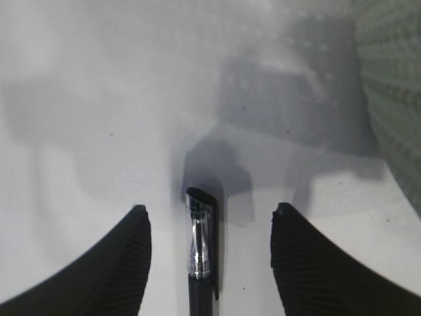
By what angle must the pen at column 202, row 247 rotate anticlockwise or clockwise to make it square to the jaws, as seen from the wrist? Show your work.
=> Ends: upper column 202, row 187; lower column 202, row 315
Axis, lower to upper (right, down, forward): (0.00, -0.97, -0.22)
Fingers: (-0.02, -0.45, 0.89)
Result: 0°
